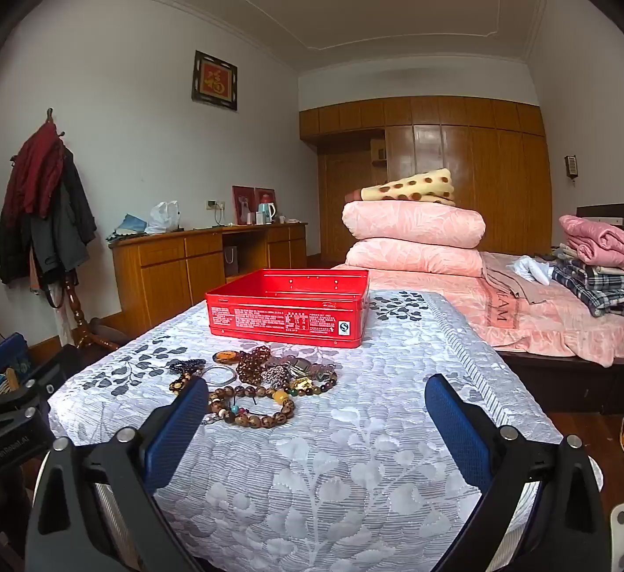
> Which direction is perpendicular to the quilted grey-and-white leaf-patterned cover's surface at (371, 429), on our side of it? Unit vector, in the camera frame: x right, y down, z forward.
x=-0.06, y=-0.98, z=-0.21
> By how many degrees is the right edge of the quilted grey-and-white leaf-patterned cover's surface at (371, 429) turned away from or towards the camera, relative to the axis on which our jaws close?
3° towards
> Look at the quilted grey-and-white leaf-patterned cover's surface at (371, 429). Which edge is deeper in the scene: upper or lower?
upper
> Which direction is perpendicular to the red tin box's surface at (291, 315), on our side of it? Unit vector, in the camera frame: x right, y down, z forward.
x=-0.25, y=0.22, z=-0.94
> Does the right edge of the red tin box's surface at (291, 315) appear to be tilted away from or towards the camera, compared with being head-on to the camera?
towards
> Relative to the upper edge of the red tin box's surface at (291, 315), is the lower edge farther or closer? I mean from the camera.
farther
